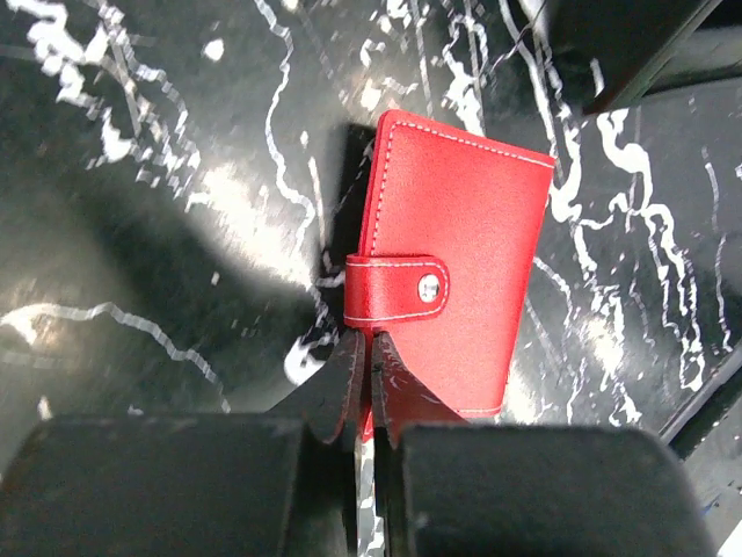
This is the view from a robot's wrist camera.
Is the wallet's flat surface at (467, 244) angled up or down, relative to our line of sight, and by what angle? 12° down.
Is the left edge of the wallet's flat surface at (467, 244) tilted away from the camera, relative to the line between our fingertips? No.
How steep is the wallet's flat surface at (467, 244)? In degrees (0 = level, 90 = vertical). 2°.
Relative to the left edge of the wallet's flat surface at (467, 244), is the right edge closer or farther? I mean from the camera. Farther.
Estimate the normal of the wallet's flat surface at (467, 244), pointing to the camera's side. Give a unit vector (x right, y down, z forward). [0.45, 0.23, -0.87]
